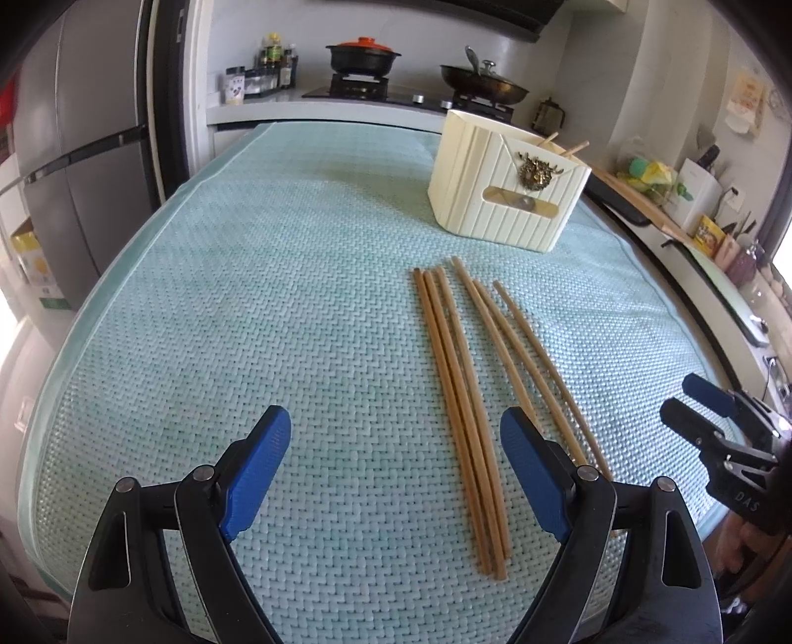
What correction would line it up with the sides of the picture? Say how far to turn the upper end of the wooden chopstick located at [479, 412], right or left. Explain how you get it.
Ends: upper [439, 266]; lower [508, 557]
Result: Turn it 13° right

